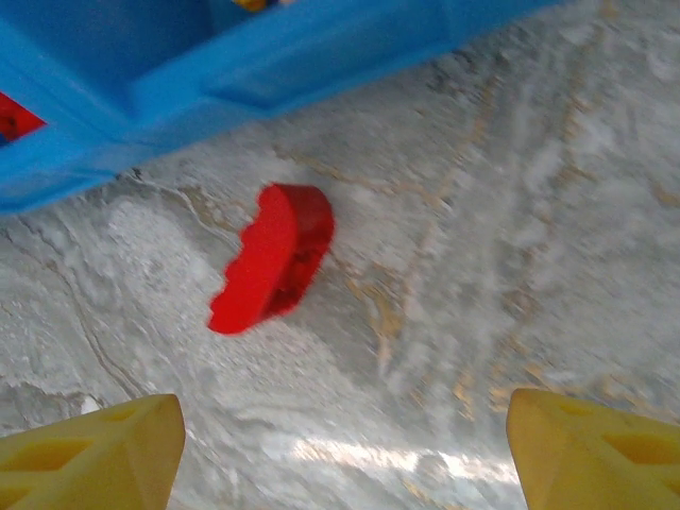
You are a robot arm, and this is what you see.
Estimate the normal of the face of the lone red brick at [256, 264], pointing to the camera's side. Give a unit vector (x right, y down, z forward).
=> [-0.39, 0.12, -0.91]
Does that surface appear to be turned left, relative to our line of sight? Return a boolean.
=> true
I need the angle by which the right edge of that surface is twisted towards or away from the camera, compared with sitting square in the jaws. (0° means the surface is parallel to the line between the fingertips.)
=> towards by 22°
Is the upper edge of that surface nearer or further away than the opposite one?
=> nearer
